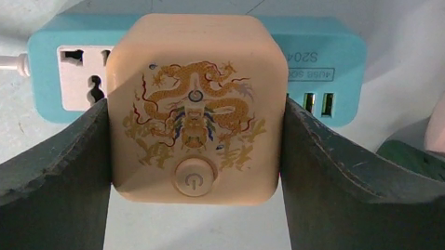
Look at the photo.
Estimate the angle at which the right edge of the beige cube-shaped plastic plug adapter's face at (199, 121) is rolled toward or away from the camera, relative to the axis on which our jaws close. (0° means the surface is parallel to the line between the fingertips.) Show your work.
Normal (right, down, forward): x=0.06, y=0.40, z=-0.92
Line between the fingertips: x=1.00, y=-0.01, z=0.05
Result: away from the camera by 1°
